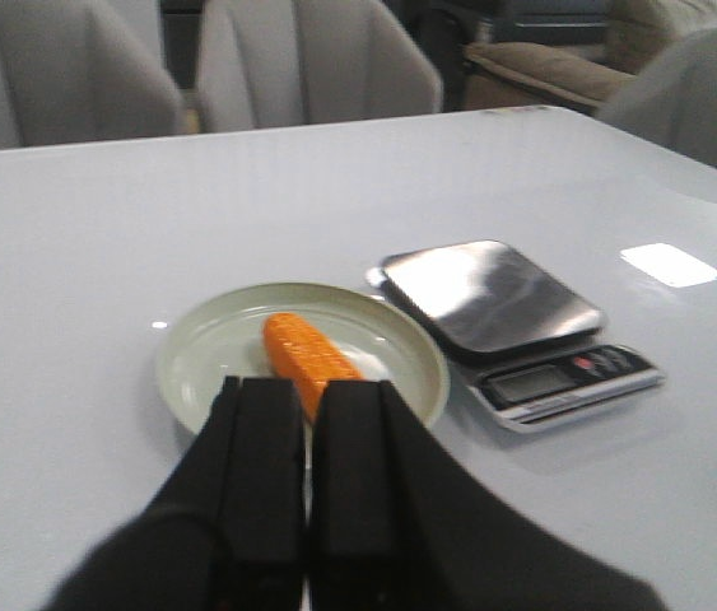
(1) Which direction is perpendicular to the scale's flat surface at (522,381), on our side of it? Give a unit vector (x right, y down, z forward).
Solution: (0.15, -0.76, -0.63)
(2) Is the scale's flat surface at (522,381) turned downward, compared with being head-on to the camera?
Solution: no
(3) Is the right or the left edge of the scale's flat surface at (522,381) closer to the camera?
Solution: left
